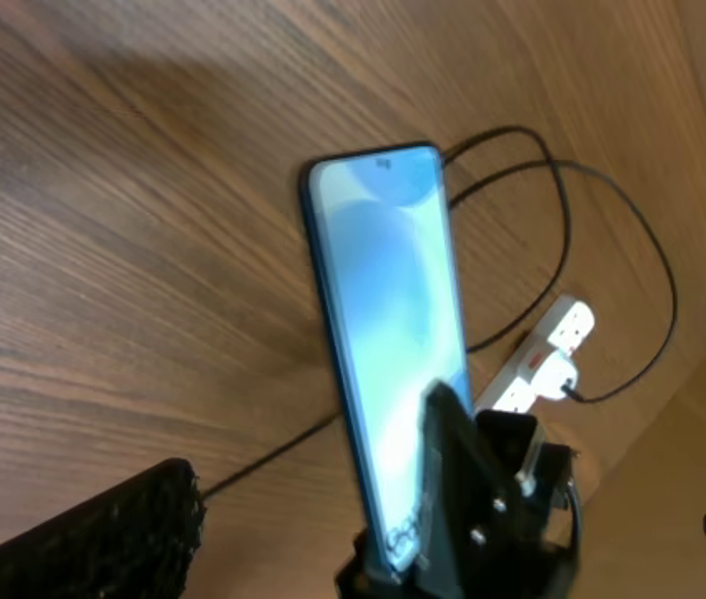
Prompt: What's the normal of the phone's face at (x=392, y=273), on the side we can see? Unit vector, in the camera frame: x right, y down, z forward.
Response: (0.65, 0.20, -0.73)

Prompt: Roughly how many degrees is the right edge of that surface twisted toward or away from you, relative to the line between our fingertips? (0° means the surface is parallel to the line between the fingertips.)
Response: away by 52 deg

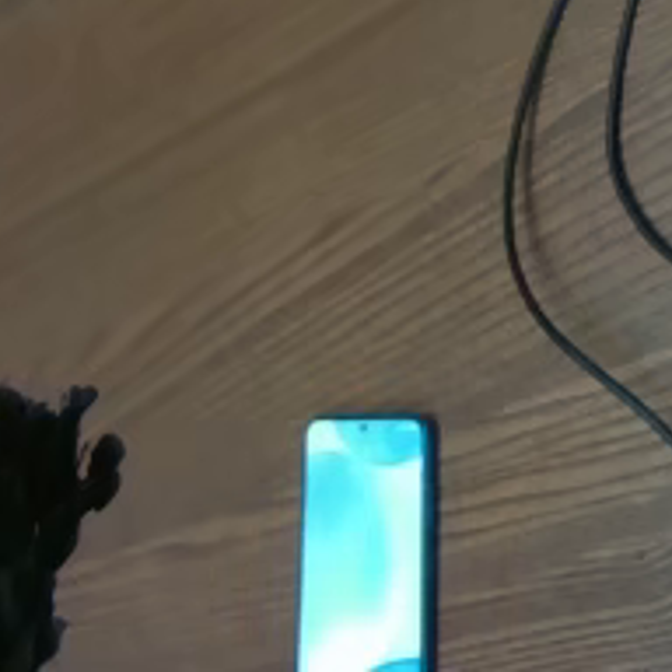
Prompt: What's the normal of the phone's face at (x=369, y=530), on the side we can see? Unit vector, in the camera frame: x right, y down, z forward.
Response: (-0.68, -0.02, -0.74)

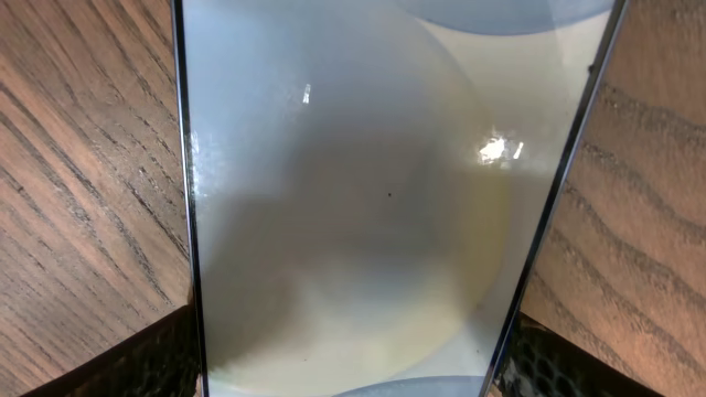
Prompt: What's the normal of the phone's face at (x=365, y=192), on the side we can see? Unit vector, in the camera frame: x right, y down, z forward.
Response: (0.00, 0.32, -0.95)

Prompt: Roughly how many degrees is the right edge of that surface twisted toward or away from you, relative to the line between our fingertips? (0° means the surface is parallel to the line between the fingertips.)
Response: 0 deg

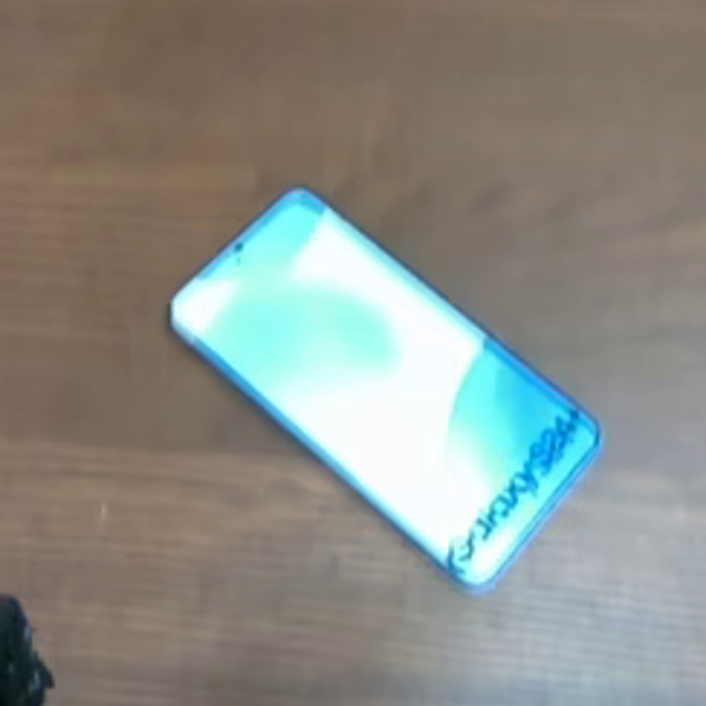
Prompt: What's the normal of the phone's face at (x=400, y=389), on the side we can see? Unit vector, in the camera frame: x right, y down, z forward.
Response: (-0.09, -0.35, -0.93)

